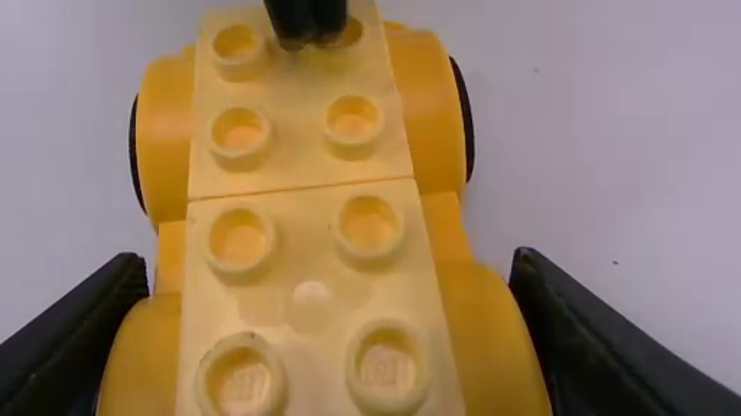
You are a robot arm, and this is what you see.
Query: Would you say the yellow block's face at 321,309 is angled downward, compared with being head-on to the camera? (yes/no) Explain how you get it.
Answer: Normal (right, down, forward): [0.00, -0.43, -0.90]
Result: no
